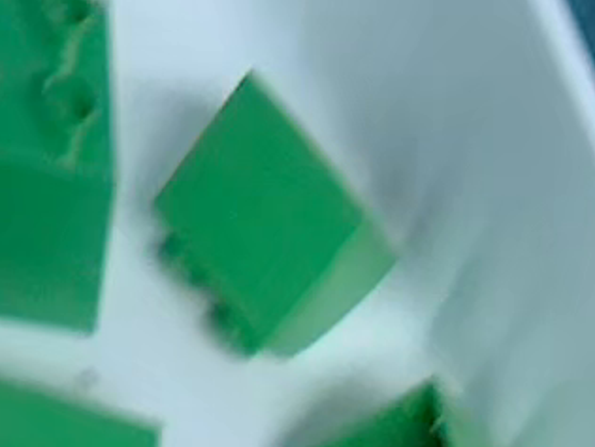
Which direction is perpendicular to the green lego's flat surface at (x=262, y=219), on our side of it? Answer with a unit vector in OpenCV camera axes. x=-0.25, y=-0.18, z=-0.95
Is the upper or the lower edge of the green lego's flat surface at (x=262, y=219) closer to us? lower
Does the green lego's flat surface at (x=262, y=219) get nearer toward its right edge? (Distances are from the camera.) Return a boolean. true
